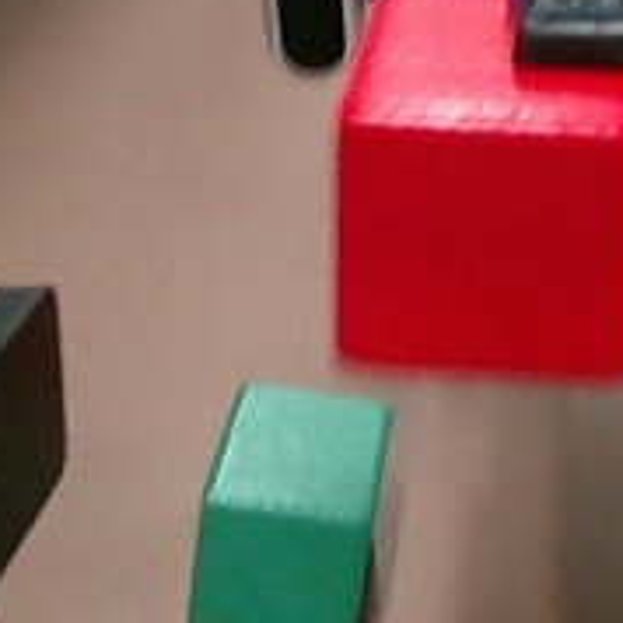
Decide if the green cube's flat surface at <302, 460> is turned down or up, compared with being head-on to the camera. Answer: Up.
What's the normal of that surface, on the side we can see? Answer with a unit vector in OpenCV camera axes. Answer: x=0.10, y=-0.80, z=-0.59
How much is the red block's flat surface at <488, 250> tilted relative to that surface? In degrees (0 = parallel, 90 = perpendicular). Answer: 88 degrees.
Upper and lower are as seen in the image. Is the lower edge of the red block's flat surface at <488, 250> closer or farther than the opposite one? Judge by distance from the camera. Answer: Farther.
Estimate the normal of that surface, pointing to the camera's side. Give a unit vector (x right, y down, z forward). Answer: x=-0.21, y=0.53, z=-0.82
